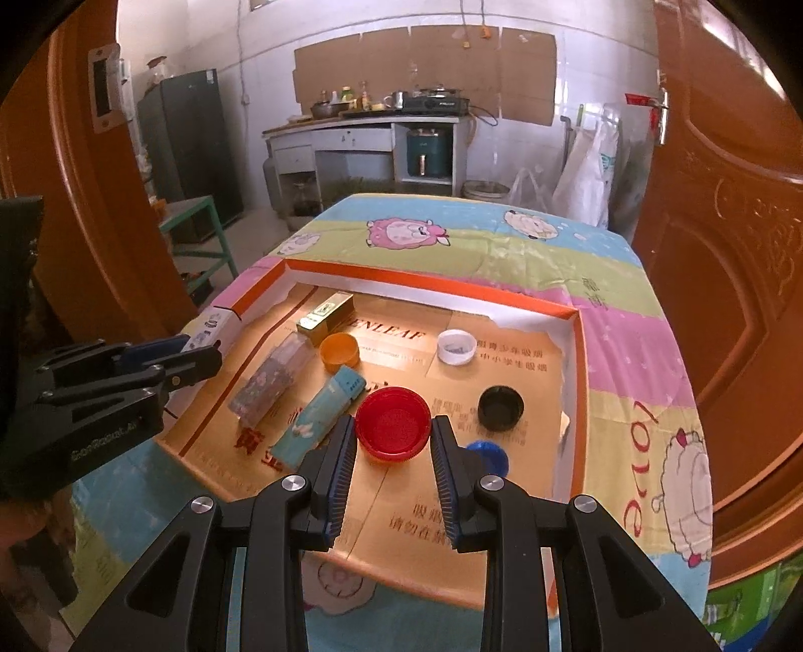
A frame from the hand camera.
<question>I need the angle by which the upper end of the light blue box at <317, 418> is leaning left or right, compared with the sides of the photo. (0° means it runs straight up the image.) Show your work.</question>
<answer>Ends: upper <356, 371>; lower <280, 465>
Result: 39° right.</answer>
